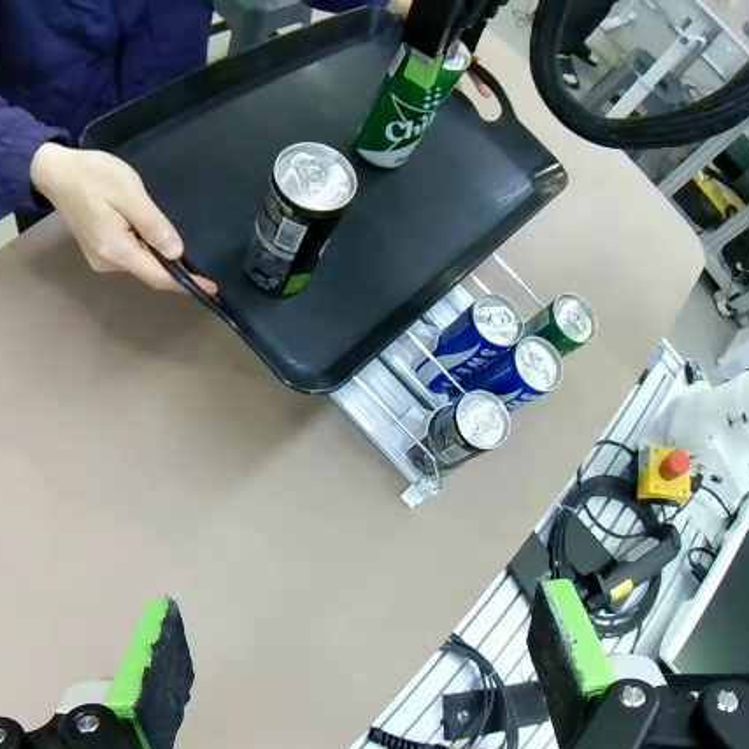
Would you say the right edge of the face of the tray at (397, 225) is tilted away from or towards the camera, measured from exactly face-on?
Away
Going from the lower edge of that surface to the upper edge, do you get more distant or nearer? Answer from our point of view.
More distant
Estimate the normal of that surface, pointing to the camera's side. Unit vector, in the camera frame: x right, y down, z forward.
[0.38, -0.26, -0.89]
